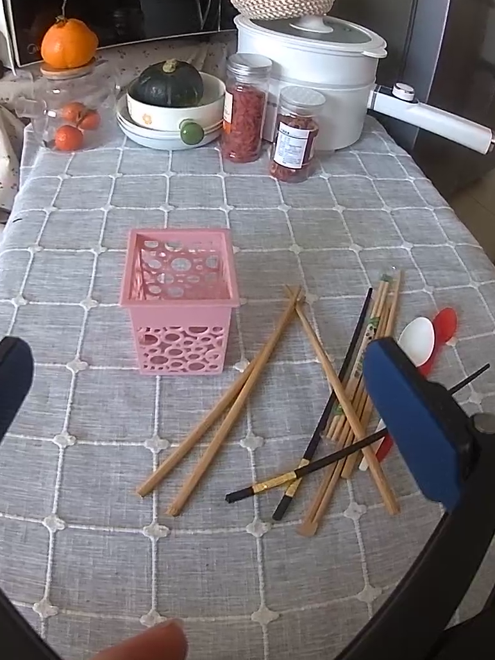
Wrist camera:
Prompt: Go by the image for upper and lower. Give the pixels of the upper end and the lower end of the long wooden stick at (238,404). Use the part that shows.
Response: (299,287) and (170,515)

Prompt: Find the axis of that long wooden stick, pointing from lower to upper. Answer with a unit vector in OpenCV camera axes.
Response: [0.41, -0.73, 0.55]

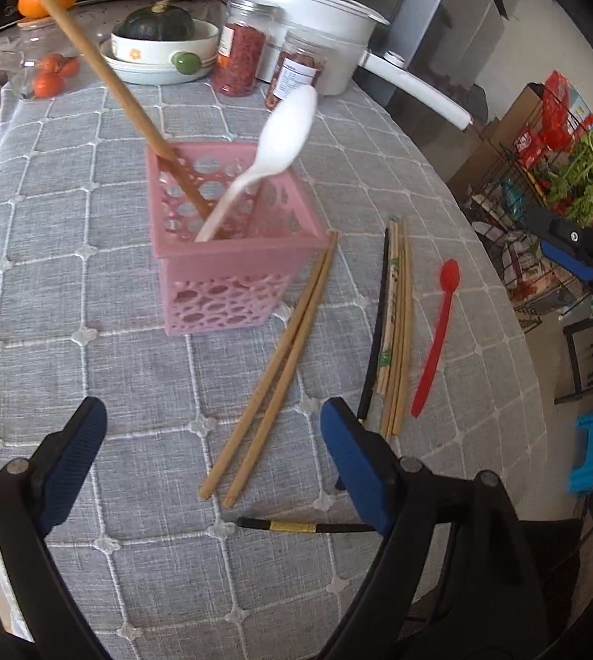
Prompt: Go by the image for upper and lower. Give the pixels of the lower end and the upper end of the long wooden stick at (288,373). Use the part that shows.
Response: (226,506) and (336,234)

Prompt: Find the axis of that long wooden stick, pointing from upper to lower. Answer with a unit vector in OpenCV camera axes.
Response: [-0.32, 0.82, -0.48]

